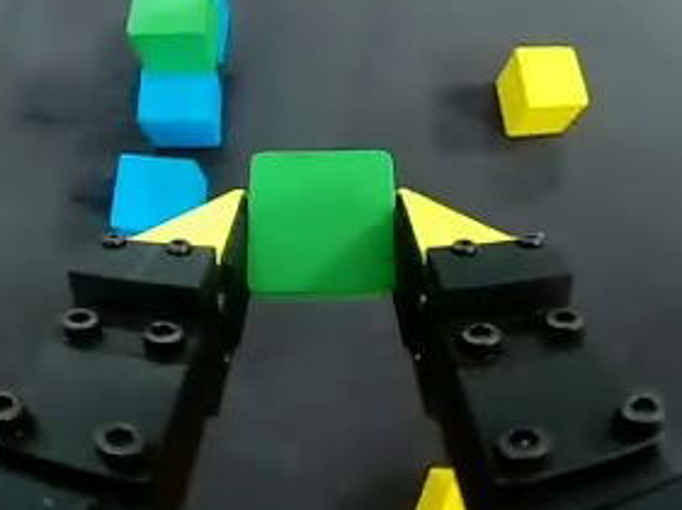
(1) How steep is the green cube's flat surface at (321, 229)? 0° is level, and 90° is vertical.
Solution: 2°
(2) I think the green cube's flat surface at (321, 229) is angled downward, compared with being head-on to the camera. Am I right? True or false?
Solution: false
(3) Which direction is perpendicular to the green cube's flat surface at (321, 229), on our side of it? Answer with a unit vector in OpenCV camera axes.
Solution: x=0.02, y=-0.14, z=-0.99
